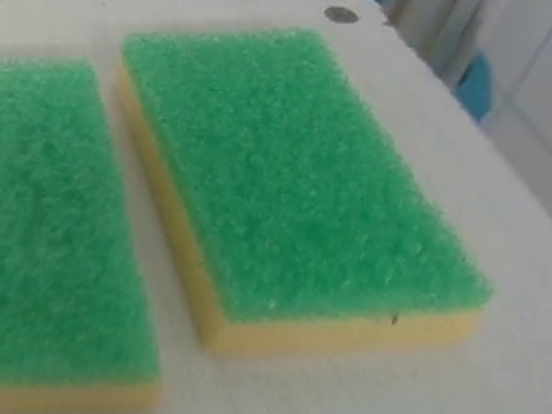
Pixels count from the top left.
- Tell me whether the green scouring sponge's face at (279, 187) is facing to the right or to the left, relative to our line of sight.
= Right
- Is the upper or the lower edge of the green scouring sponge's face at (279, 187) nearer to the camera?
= Lower
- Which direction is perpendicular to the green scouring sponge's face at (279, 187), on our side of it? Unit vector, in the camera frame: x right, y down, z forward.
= (0.29, -0.67, -0.68)
